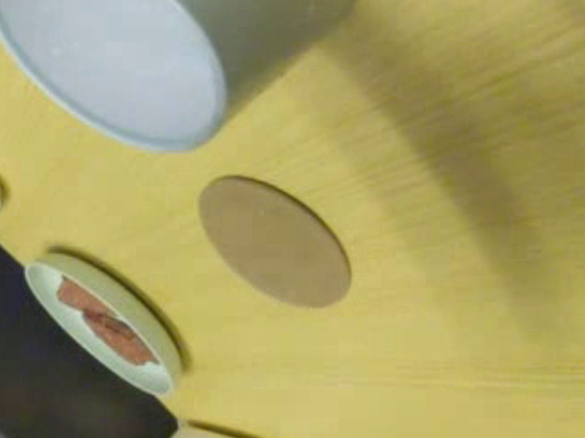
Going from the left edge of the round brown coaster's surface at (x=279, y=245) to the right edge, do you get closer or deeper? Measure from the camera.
closer
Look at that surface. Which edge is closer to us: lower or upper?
the upper edge
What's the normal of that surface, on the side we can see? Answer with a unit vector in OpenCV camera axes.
x=-0.54, y=0.62, z=-0.56
